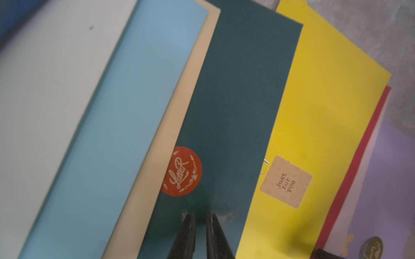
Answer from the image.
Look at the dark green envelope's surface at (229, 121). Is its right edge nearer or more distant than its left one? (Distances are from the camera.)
More distant.
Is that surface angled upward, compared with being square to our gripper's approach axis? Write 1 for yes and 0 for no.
1
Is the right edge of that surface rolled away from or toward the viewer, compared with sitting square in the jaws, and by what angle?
Away by 12 degrees.
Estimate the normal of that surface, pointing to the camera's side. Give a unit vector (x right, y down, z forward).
x=0.24, y=0.02, z=-0.97
